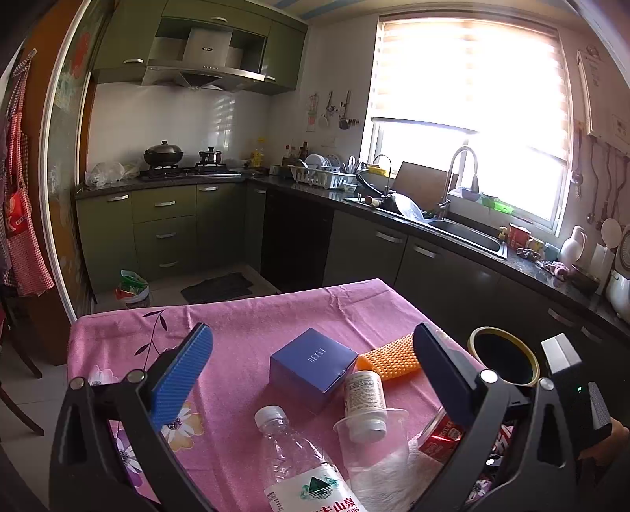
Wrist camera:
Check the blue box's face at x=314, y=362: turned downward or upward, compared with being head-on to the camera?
upward

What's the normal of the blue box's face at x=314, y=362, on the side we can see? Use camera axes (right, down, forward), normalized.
[0.14, -0.90, -0.40]

